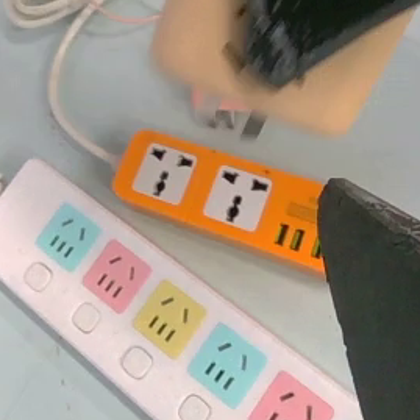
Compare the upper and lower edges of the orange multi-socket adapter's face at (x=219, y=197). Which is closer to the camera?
The lower edge.
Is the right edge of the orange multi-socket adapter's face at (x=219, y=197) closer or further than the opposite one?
Closer.
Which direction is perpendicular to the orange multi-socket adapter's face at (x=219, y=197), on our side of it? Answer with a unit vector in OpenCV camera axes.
x=-0.19, y=-0.25, z=-0.95
